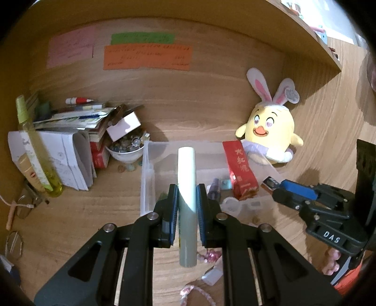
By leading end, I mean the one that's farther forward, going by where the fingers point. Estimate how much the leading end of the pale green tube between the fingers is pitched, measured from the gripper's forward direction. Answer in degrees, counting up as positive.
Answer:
54
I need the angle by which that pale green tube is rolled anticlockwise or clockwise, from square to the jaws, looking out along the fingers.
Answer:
0 degrees
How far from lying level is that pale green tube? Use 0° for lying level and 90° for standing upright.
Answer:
33 degrees
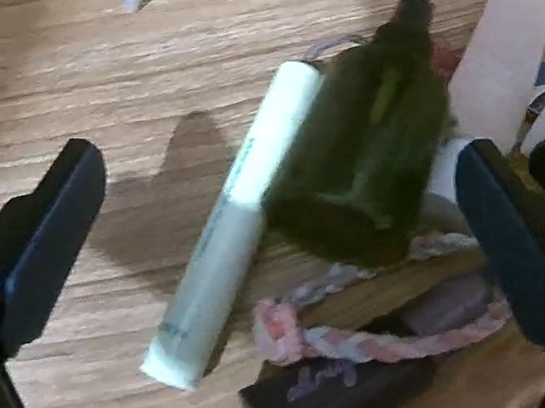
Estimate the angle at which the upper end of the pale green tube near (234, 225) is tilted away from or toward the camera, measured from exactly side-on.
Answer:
15 degrees away
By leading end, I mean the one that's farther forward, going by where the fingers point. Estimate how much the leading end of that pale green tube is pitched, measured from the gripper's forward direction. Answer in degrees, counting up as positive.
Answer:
35
